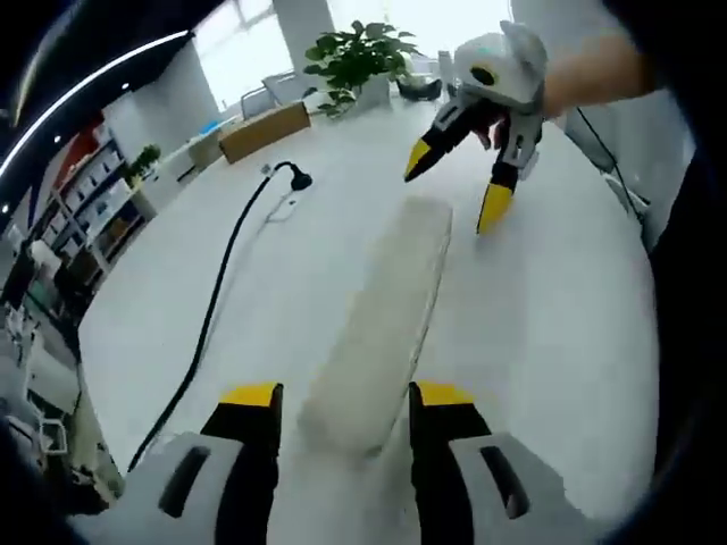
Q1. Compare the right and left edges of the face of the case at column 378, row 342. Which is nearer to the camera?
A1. Right

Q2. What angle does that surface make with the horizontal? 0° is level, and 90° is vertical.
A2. 2°

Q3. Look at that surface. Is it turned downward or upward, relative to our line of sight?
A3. Up

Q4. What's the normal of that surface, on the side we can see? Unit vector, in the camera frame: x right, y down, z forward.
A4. x=-0.20, y=-0.60, z=-0.77

